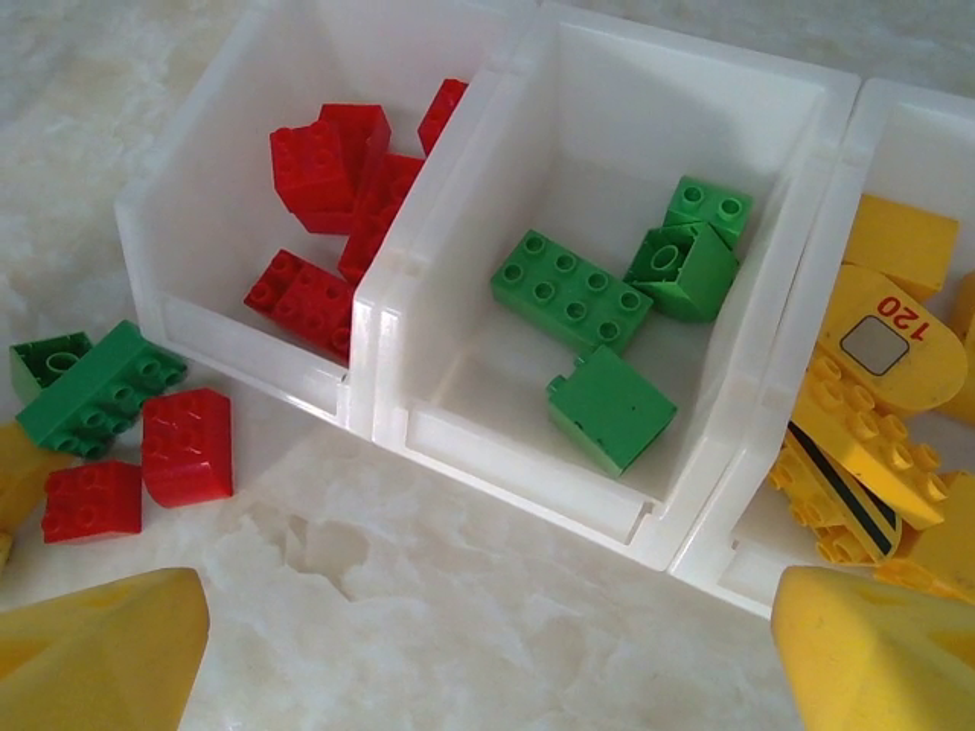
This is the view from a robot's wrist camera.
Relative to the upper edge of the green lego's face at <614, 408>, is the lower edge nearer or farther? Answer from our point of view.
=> Nearer.
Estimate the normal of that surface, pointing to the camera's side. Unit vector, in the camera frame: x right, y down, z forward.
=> (-0.11, -0.33, -0.94)
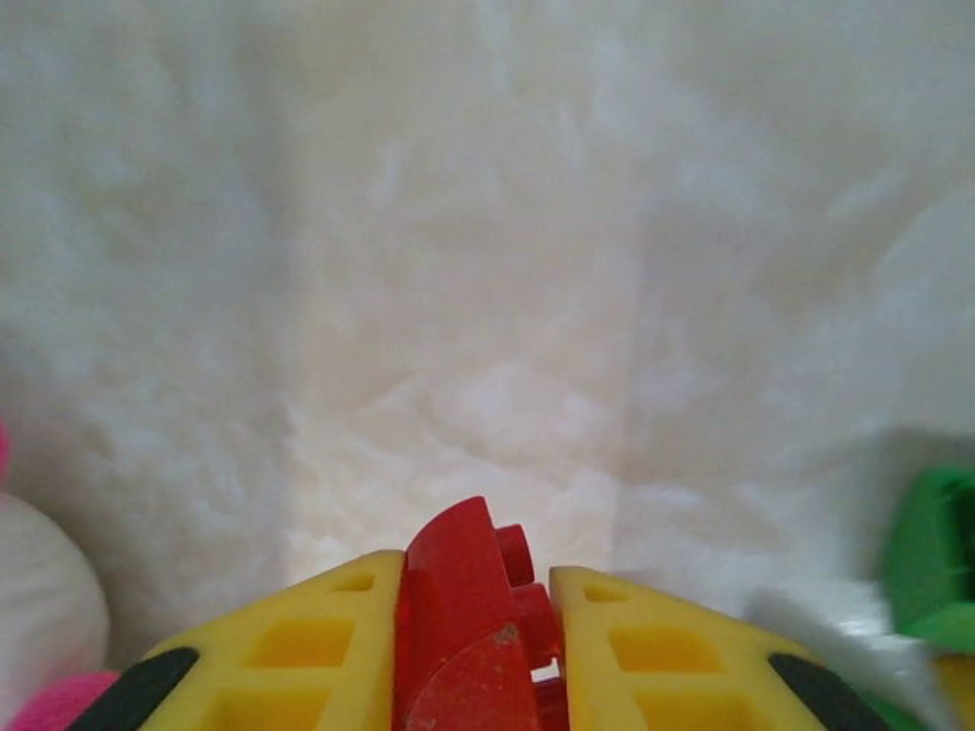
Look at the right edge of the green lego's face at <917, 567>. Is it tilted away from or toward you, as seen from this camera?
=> Toward me.
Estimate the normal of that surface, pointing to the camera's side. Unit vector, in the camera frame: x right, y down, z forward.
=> (-0.96, -0.16, 0.21)
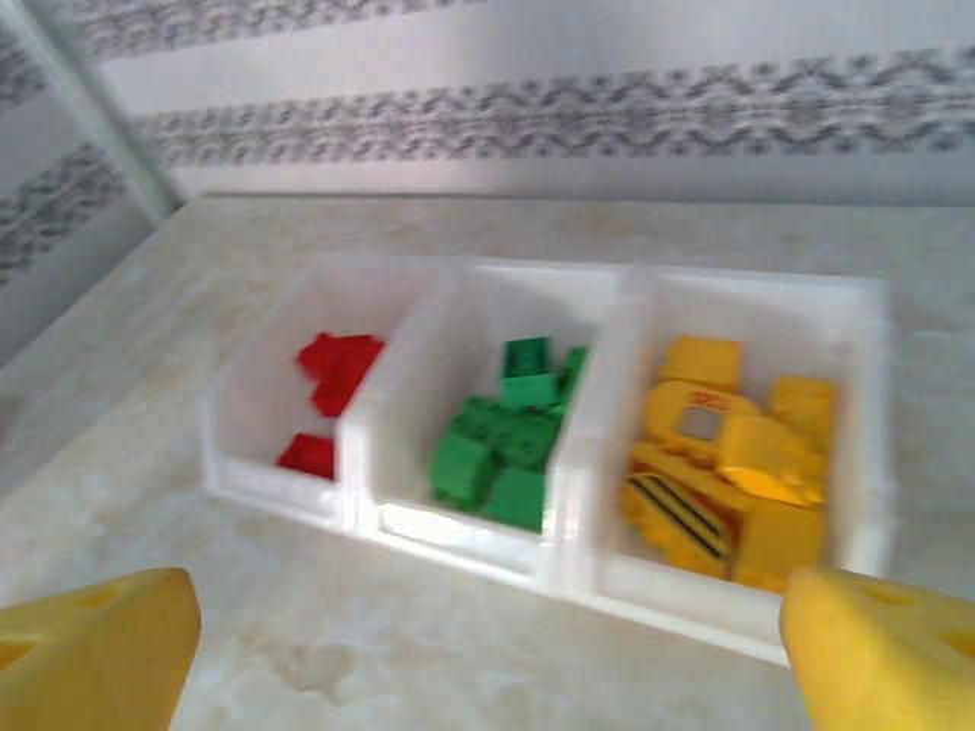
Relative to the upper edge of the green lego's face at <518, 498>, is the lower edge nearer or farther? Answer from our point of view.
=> Nearer.
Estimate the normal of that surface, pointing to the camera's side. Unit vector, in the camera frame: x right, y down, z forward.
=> (-0.24, -0.69, -0.69)
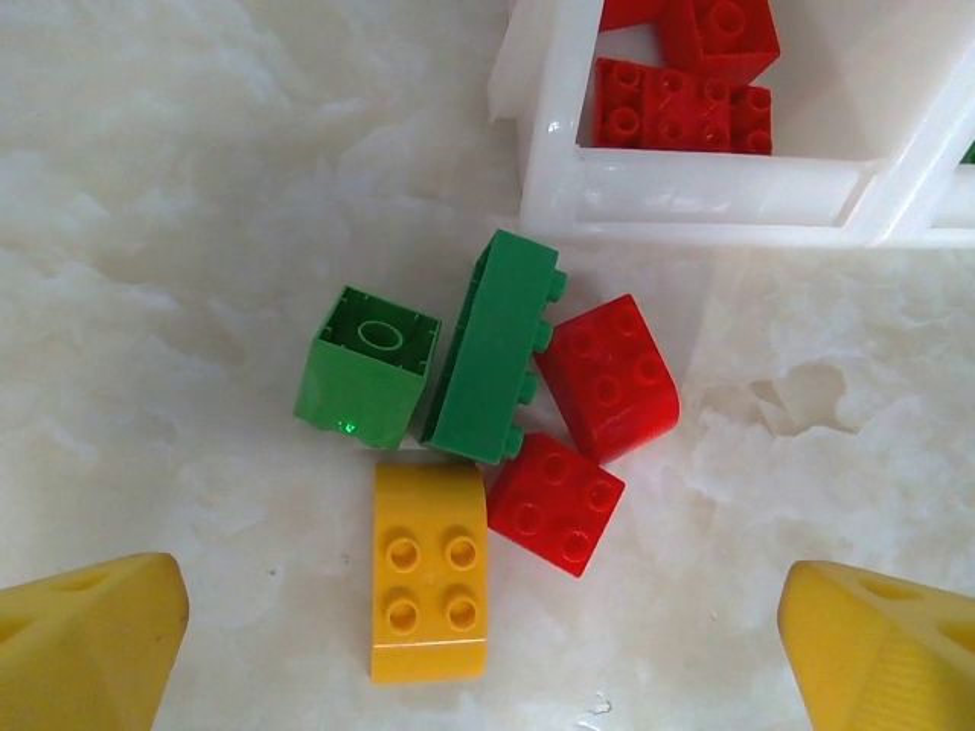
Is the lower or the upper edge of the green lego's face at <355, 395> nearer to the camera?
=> The upper edge.
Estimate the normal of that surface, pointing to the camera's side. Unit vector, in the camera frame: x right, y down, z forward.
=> (-0.04, 0.52, -0.86)
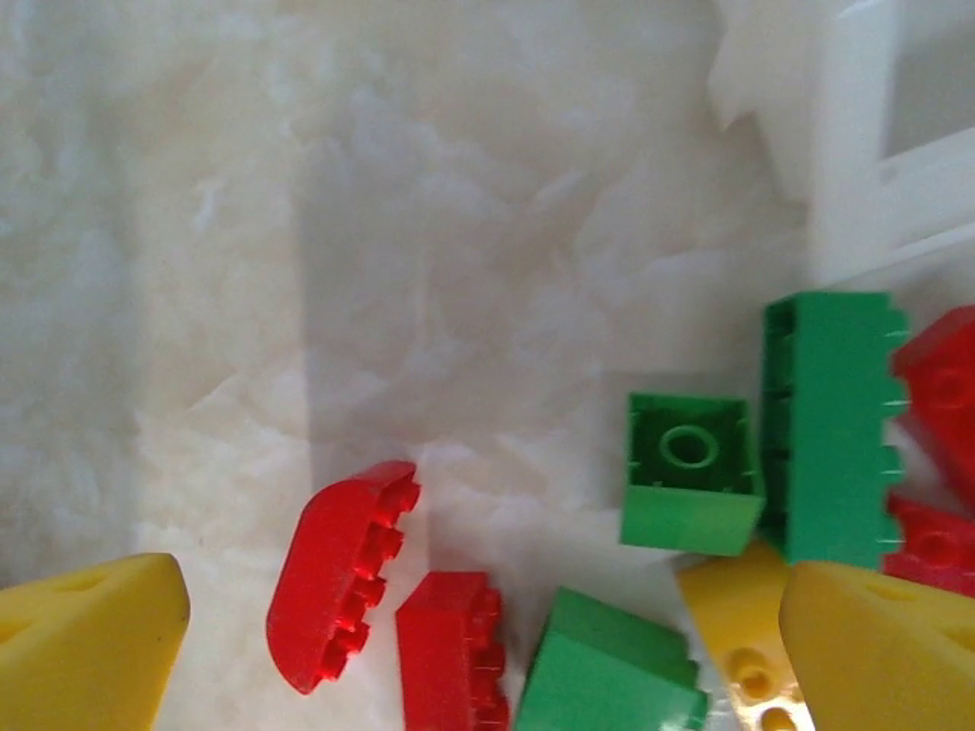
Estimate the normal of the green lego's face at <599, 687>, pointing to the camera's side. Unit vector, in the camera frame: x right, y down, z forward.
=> (-0.19, -0.01, -0.98)
